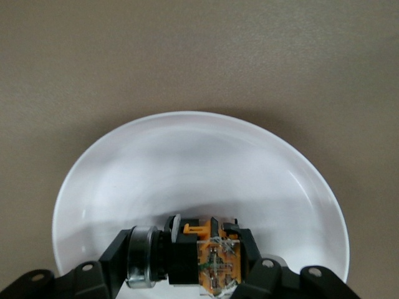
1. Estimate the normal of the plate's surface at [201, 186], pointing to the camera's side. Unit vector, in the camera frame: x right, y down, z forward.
(-0.12, 0.26, -0.96)
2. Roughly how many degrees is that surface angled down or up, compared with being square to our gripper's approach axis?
9 degrees down.
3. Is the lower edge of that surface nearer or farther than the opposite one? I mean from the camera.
Farther.
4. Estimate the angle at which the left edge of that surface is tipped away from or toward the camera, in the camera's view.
7 degrees away.
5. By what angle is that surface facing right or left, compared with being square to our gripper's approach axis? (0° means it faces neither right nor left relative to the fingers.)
7 degrees left.
